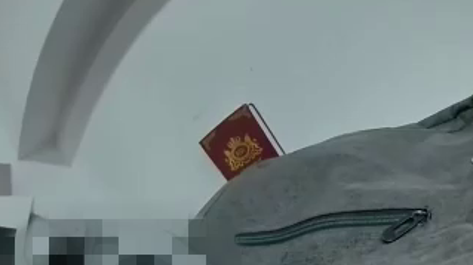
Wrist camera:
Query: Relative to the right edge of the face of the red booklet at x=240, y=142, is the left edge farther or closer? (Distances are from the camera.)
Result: Farther.
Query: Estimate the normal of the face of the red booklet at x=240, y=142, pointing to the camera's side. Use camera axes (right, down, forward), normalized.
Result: (-0.42, 0.18, -0.89)
